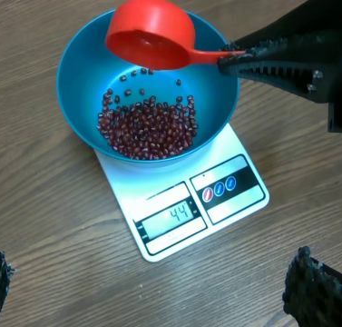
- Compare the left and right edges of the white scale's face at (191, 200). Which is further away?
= the right edge
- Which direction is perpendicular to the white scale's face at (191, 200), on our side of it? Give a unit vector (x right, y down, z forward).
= x=0.10, y=-0.22, z=-0.97
